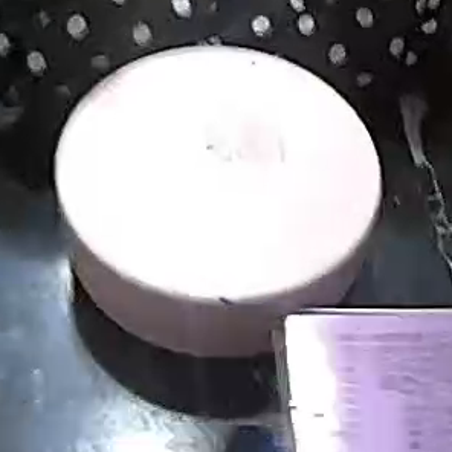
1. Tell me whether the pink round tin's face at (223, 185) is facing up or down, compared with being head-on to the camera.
Up
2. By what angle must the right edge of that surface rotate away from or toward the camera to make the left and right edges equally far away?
Turn it toward the camera by 4°
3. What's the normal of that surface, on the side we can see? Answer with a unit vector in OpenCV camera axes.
(0.06, -0.57, -0.82)
